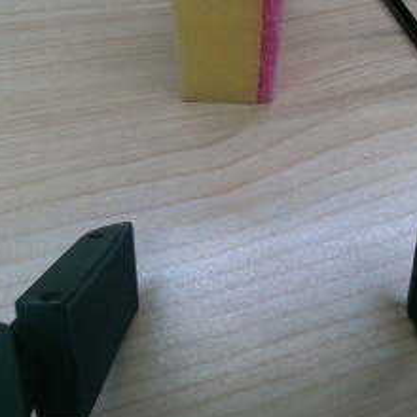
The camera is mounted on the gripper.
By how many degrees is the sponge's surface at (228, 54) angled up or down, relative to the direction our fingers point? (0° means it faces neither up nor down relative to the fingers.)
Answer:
43 deg down
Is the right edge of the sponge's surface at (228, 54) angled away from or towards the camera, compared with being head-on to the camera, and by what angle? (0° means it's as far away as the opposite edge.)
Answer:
8 deg towards
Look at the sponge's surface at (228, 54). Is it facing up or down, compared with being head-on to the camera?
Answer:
Down
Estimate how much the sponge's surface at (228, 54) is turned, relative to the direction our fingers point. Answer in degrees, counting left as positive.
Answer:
7
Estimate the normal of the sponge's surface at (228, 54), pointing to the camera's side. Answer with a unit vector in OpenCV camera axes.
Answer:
x=-0.13, y=0.85, z=-0.51
